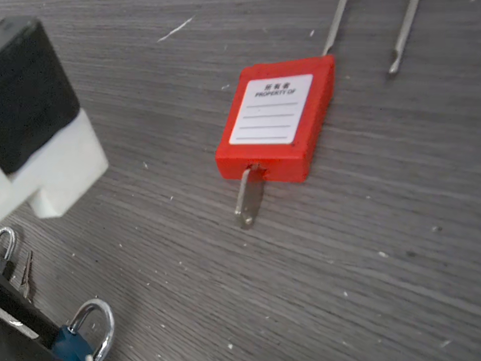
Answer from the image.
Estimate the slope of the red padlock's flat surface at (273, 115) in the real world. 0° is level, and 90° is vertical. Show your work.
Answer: Normal (right, down, forward): [-0.21, -0.48, -0.85]
Up: [-0.20, -0.46, -0.86]
Result: 1°
